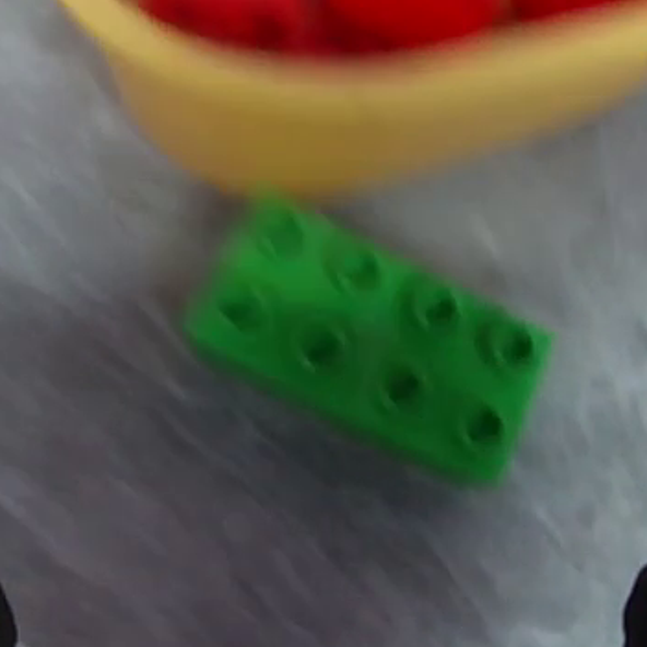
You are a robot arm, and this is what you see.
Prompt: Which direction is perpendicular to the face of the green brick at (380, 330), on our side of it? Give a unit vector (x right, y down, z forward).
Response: [0.12, -0.24, -0.96]

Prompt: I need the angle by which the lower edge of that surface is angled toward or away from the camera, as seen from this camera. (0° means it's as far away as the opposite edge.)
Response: 14 deg toward the camera

